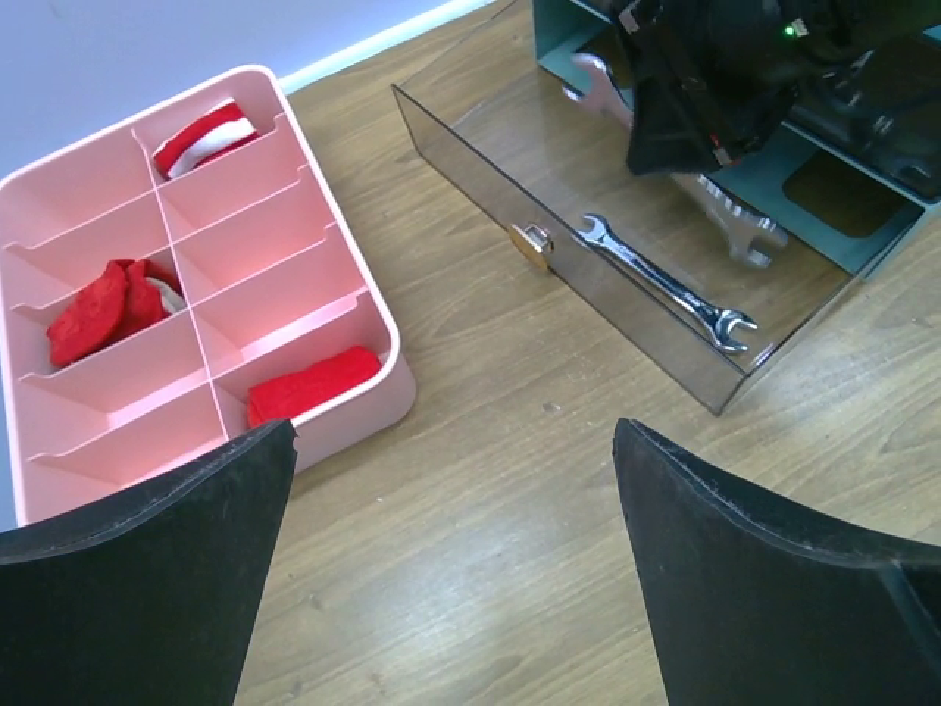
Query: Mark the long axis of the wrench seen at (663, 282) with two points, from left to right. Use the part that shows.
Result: (580, 222) and (751, 345)
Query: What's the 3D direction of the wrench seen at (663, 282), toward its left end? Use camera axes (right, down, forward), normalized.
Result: (-0.66, -0.62, 0.43)
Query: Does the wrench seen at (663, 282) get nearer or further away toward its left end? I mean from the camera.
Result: further away
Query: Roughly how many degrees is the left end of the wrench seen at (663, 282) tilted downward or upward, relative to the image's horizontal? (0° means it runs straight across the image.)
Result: 36 degrees up
